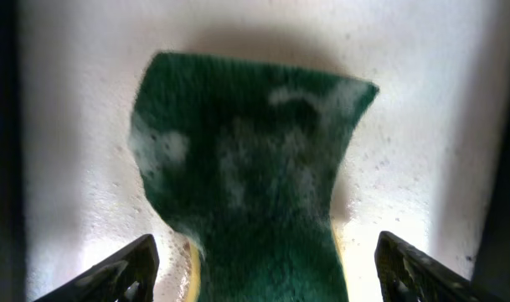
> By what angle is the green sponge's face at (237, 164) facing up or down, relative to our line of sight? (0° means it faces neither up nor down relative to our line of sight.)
8 deg down
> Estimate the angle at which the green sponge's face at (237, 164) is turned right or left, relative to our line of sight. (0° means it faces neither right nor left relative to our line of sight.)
4 deg left
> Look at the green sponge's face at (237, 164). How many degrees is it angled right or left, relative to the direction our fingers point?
2 deg right
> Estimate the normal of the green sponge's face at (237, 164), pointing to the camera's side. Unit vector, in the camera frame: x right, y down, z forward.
(-0.01, 0.09, -1.00)
